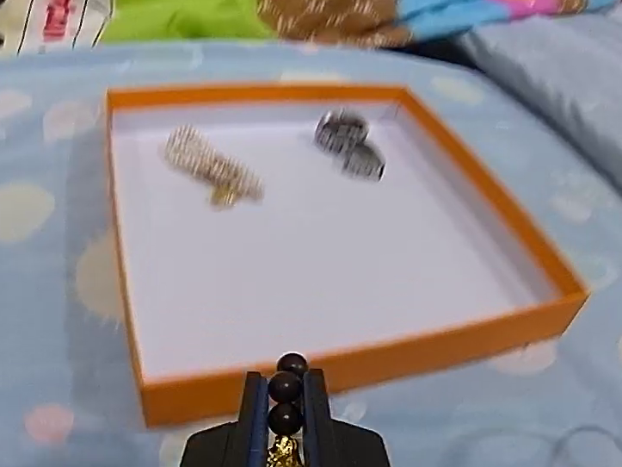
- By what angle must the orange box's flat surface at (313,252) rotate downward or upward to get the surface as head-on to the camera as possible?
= turn it down by 45 deg
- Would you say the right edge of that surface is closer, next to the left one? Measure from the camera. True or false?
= false
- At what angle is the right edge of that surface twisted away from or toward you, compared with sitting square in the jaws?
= away by 8 deg
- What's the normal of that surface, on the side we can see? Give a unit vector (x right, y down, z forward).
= x=0.18, y=-0.72, z=-0.67
